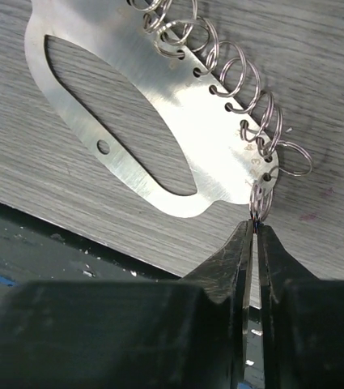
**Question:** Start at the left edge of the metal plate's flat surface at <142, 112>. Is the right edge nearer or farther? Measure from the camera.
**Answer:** Nearer.

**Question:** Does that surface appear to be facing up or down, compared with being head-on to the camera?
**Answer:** Down.

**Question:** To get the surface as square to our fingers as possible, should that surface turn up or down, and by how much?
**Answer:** Turn it 26° down.

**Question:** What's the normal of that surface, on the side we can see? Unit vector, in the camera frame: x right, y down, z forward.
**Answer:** (-0.51, 0.38, -0.77)

